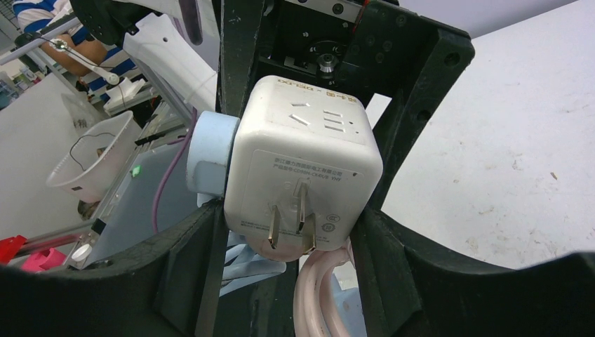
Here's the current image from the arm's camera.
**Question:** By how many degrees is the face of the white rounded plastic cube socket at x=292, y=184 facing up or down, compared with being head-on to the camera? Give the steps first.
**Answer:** Normal (right, down, forward): [-0.01, 0.57, -0.82]
Result: down by 38 deg

